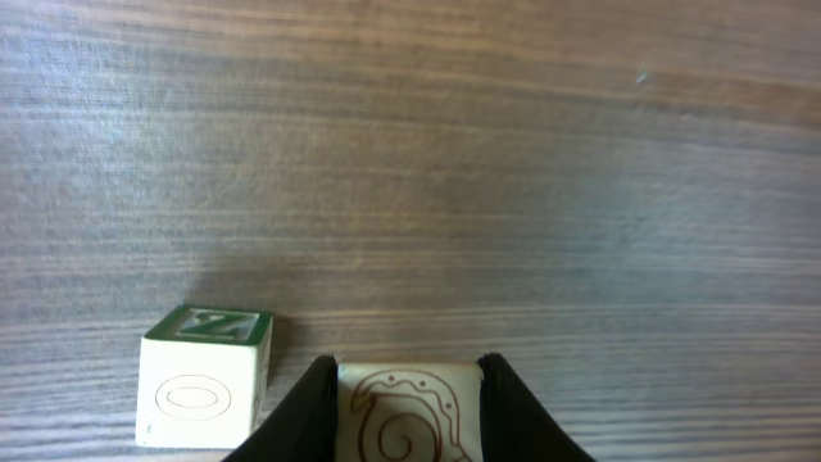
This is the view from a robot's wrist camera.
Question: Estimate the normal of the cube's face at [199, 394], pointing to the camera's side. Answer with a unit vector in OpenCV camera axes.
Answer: x=0.19, y=0.14, z=-0.97

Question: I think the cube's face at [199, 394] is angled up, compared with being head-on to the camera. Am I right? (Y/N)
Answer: N

